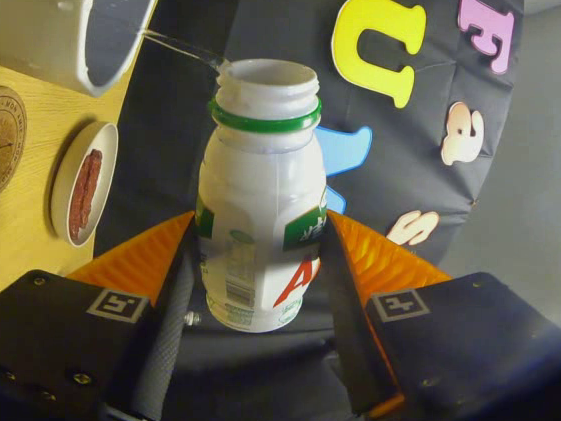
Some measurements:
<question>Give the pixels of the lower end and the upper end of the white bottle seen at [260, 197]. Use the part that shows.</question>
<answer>[250, 332] and [270, 59]</answer>
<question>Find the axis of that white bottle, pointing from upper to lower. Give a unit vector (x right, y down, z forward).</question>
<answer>x=-0.07, y=0.85, z=0.53</answer>
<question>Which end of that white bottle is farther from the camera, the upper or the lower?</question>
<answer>the lower end</answer>
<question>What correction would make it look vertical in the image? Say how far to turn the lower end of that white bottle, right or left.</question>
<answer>turn it right by 4°</answer>
